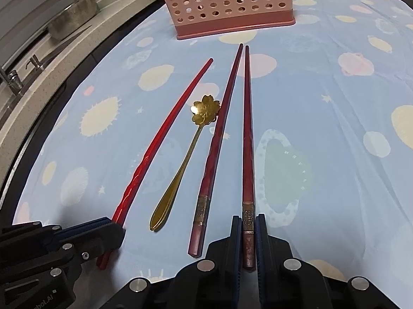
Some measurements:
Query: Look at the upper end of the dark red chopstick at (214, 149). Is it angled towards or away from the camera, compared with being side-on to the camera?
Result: Away
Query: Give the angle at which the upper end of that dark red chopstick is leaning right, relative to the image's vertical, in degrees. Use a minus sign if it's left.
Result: 13
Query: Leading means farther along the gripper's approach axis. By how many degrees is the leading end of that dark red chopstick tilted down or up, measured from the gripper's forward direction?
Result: 45 deg up
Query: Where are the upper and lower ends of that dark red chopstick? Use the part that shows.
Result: (242, 43) and (193, 257)
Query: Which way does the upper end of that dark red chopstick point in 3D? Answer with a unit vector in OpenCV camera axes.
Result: (0.20, -0.83, 0.52)
